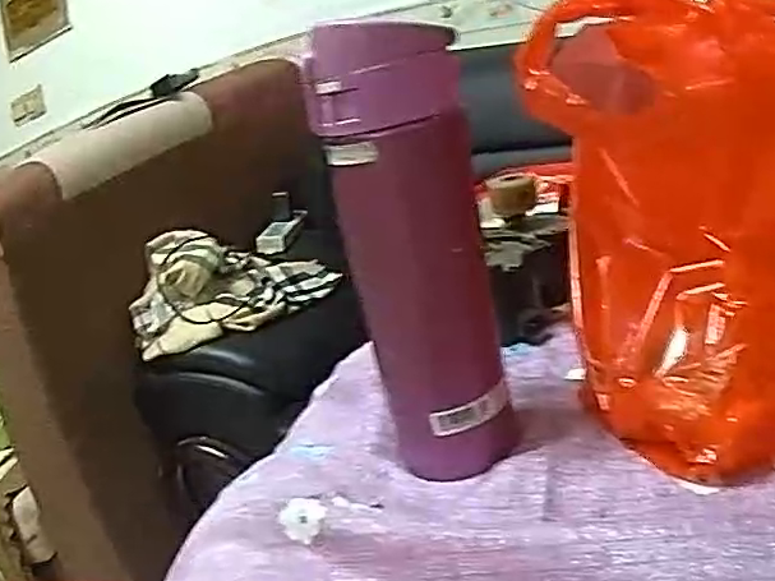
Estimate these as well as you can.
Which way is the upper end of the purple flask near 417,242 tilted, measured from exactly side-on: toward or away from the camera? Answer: Toward.
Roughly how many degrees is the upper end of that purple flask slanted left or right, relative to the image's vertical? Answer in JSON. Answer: {"direction": "left", "degrees": 11}
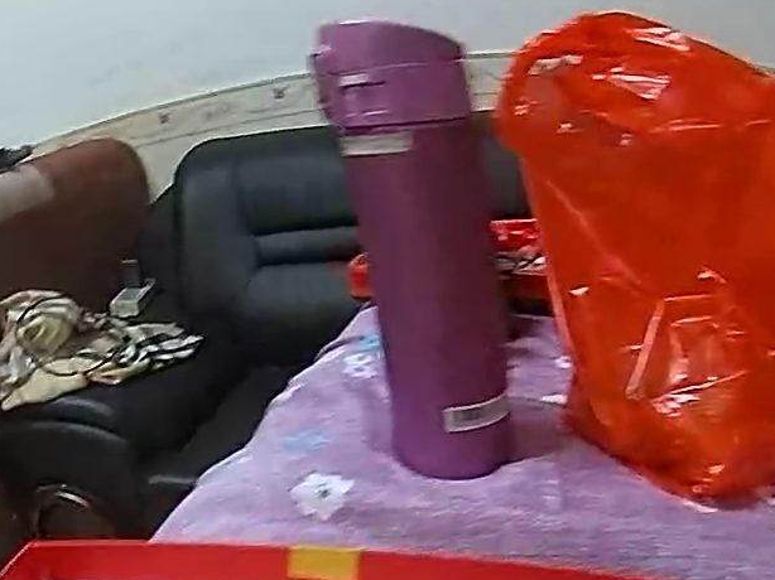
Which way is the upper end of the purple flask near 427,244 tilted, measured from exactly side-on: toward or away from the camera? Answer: Toward.
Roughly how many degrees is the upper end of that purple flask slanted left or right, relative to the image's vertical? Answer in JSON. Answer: {"direction": "left", "degrees": 8}
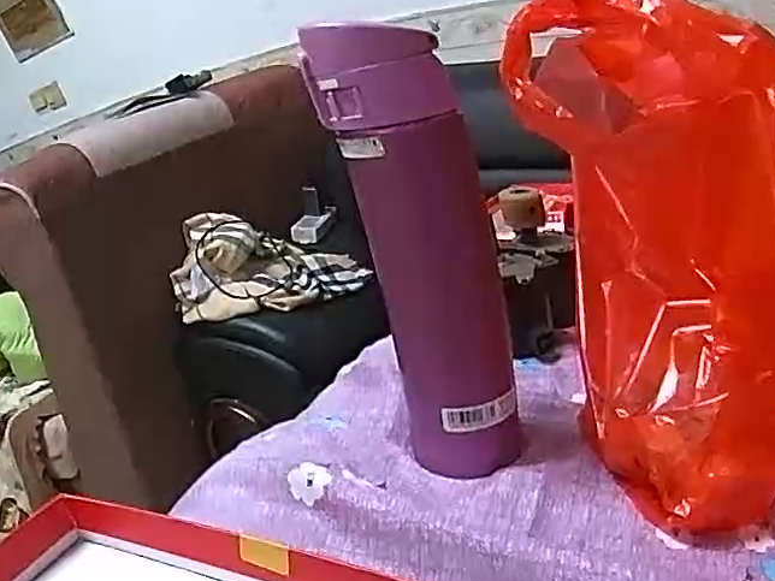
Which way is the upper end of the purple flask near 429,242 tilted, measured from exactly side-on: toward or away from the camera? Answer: Toward.
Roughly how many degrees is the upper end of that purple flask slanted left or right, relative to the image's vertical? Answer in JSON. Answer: {"direction": "left", "degrees": 15}
